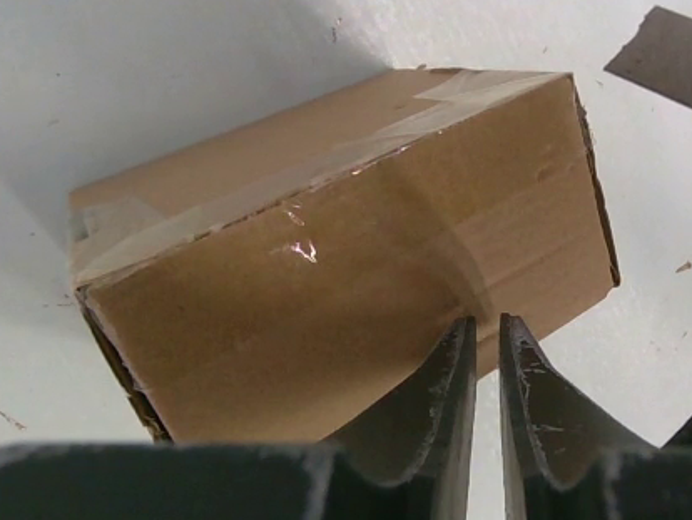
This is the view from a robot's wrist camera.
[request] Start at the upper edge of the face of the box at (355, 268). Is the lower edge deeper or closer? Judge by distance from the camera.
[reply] deeper
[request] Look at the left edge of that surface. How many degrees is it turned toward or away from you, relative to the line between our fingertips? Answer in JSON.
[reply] {"direction": "toward", "degrees": 32}
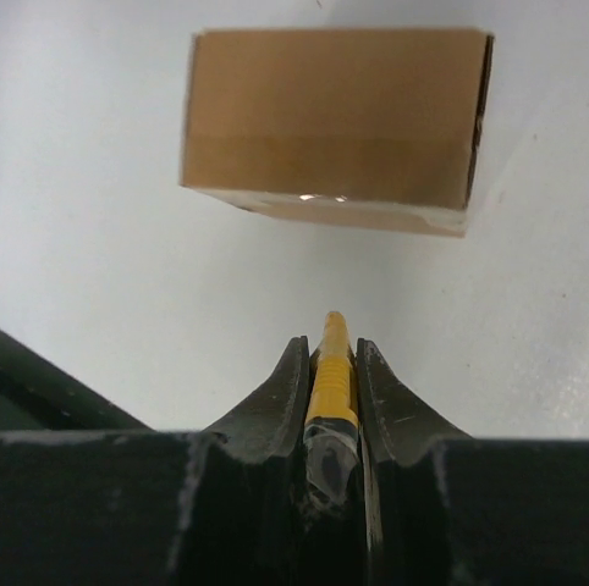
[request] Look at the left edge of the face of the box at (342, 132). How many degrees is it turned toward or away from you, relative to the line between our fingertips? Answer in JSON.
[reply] {"direction": "away", "degrees": 12}
